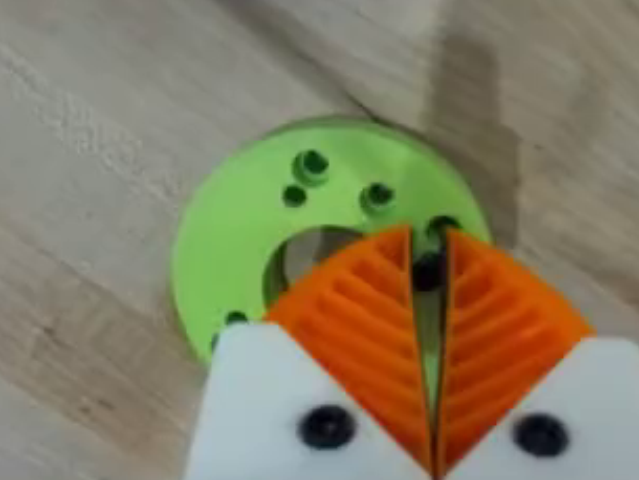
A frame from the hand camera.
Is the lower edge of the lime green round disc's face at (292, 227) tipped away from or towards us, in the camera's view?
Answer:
away
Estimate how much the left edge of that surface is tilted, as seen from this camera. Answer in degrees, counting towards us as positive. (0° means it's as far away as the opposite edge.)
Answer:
-10
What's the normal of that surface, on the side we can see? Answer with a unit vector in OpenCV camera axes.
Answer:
[-0.14, 0.28, -0.95]
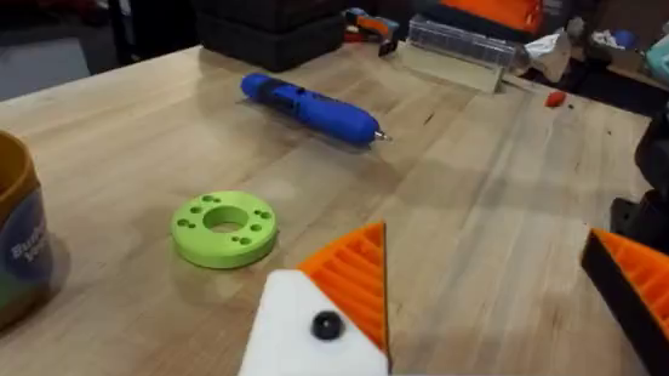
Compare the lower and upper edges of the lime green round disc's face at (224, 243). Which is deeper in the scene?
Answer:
upper
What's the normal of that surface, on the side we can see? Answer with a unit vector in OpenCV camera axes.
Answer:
[0.09, -0.81, -0.57]
